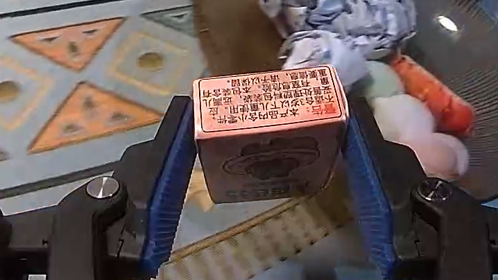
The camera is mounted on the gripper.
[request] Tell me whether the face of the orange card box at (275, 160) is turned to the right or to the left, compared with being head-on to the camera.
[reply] to the right
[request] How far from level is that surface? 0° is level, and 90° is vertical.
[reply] 87°
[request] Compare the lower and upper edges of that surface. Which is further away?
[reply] the lower edge
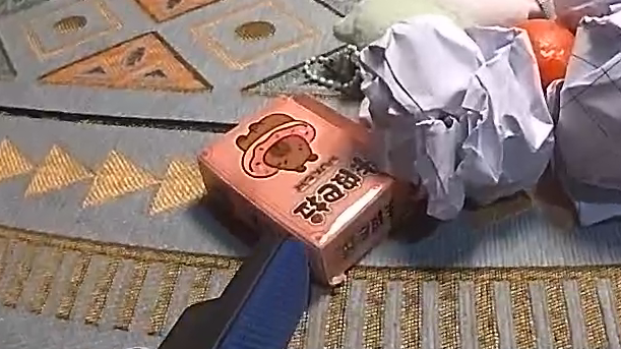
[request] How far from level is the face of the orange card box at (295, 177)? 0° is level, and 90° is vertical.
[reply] 0°
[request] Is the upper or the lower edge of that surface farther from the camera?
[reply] the upper edge
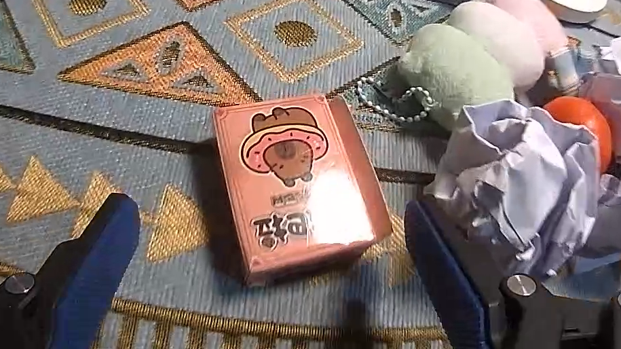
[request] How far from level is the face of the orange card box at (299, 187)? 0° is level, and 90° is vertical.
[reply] 1°
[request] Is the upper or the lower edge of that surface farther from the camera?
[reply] the upper edge
